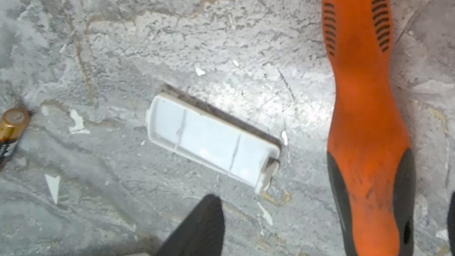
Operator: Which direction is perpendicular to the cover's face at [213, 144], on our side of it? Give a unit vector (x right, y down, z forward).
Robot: x=-0.45, y=0.51, z=-0.73
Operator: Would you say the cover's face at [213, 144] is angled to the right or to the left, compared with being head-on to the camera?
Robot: To the left.
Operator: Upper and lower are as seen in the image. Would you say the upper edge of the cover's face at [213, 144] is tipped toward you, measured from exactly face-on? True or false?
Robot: True.
